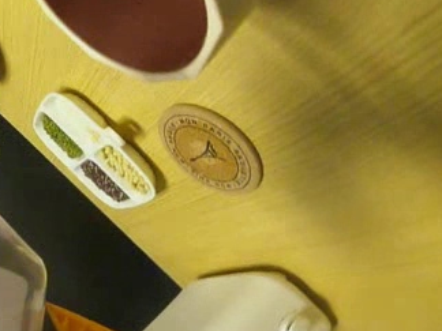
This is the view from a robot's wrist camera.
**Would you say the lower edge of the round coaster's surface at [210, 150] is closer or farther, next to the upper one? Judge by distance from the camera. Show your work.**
Normal (right, down, forward): x=-0.55, y=0.68, z=-0.50
Result: farther

